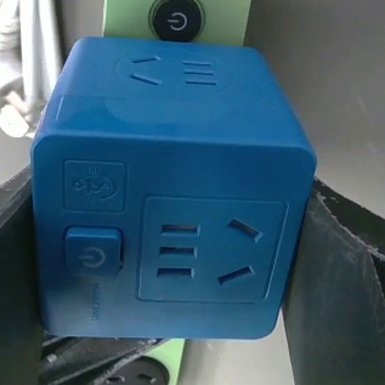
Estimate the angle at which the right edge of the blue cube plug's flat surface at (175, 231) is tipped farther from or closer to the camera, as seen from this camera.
2 degrees farther
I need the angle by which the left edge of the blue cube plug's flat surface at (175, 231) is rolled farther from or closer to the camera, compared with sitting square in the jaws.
2 degrees closer
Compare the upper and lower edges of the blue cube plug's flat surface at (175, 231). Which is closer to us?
upper
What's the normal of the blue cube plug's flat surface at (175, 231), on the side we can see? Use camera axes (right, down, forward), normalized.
(0.06, 0.56, -0.82)
